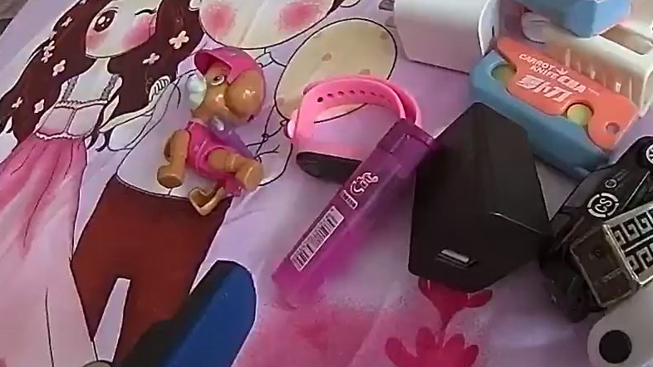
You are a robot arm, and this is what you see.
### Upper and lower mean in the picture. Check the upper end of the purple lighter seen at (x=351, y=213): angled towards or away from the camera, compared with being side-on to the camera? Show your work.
Ends: upper (x=420, y=126); lower (x=283, y=300)
Axis, lower to upper (right, down, forward): (0.62, -0.78, -0.13)
Result: towards

